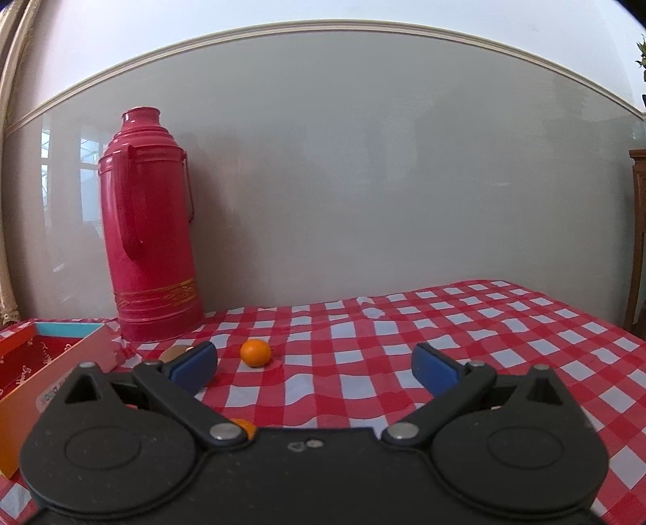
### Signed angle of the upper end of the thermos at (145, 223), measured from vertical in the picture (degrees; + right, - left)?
-5

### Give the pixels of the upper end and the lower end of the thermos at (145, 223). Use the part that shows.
(144, 106) and (163, 339)

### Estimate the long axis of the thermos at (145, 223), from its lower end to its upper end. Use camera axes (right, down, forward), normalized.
[-0.03, -0.98, -0.20]

